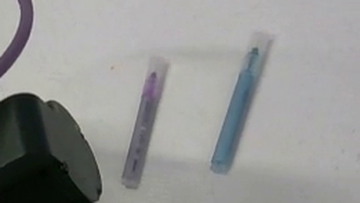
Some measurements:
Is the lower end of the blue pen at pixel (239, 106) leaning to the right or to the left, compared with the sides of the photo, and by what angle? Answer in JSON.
{"direction": "left", "degrees": 19}

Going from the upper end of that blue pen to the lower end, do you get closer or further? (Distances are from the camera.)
closer

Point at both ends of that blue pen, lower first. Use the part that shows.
(217, 173) and (263, 34)

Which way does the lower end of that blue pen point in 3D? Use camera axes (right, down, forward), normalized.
x=-0.25, y=0.85, z=-0.47

